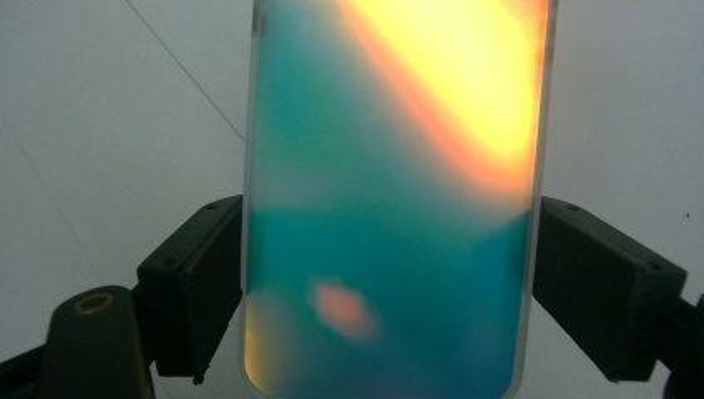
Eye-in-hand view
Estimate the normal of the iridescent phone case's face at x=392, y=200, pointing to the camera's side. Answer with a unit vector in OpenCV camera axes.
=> x=-0.01, y=0.10, z=-1.00
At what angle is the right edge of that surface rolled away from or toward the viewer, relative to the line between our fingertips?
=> toward by 1 degree
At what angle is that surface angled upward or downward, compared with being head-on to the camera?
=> down by 6 degrees
